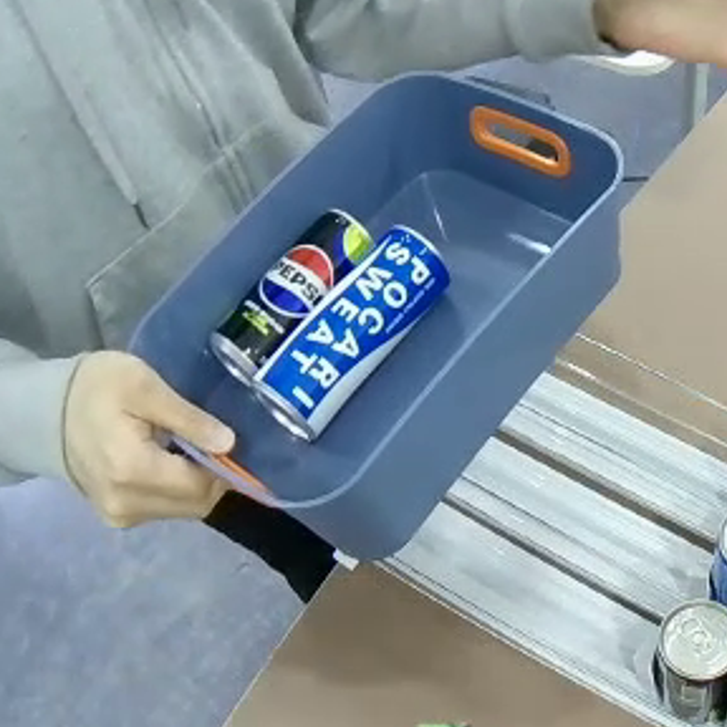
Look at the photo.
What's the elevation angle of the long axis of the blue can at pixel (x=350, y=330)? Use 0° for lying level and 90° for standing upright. 1 deg.
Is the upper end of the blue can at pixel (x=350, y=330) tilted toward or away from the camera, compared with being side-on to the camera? Away.
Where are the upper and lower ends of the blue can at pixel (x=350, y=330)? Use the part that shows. (x=431, y=247) and (x=272, y=417)
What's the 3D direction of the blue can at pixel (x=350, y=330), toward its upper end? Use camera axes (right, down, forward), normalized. [0.65, -0.70, 0.30]
